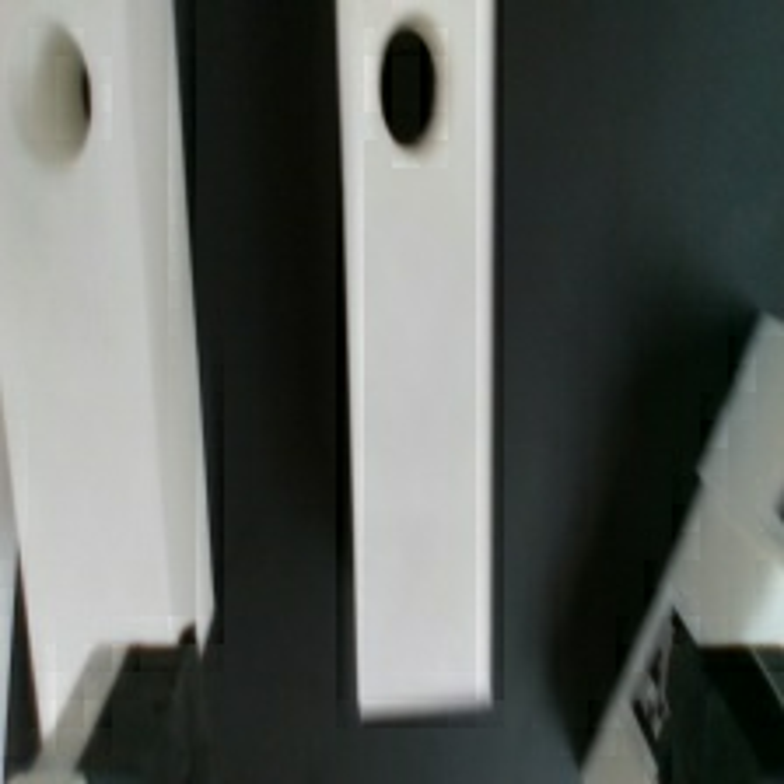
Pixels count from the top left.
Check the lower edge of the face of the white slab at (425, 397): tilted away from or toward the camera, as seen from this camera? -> Away
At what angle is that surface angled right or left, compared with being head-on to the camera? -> Right by 8 degrees
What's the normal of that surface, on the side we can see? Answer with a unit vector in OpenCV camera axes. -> x=0.07, y=0.23, z=-0.97
